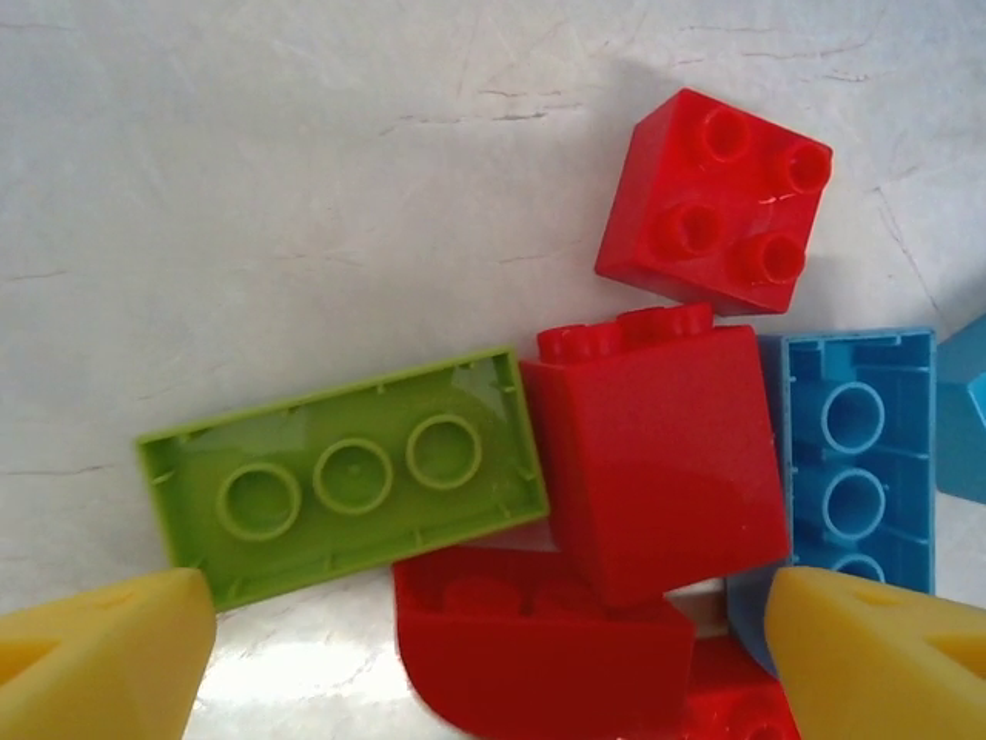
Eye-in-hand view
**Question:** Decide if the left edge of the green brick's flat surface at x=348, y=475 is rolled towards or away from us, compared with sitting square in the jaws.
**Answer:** towards us

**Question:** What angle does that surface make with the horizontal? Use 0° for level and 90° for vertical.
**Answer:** 1°

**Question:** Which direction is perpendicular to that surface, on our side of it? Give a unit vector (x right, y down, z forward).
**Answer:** [0.19, 0.06, -0.98]

